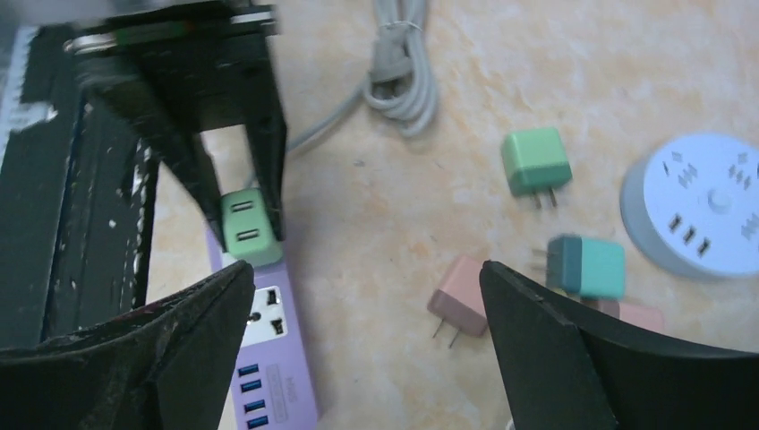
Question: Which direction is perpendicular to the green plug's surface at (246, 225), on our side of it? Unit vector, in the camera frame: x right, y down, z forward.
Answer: (0.05, -0.27, -0.96)

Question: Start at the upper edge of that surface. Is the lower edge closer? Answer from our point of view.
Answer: Yes.

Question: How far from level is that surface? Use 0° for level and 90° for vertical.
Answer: 3 deg.

